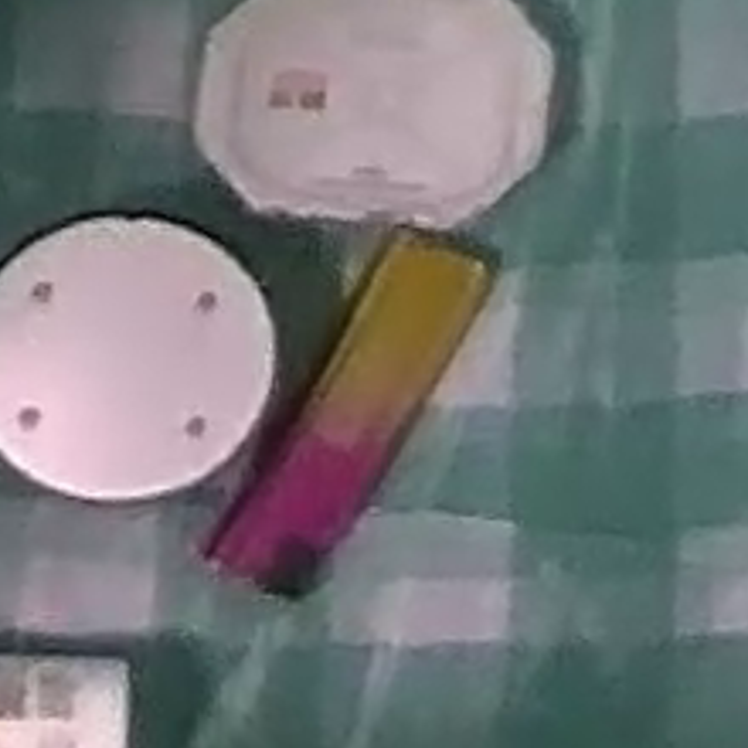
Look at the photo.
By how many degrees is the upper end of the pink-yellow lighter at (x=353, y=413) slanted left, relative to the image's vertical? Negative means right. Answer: -29
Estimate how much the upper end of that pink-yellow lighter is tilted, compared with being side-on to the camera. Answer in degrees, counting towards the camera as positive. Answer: 3
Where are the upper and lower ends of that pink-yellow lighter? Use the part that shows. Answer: (x=449, y=235) and (x=252, y=586)
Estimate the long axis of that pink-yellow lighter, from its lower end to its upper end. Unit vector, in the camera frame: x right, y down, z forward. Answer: x=0.43, y=-0.90, z=-0.03
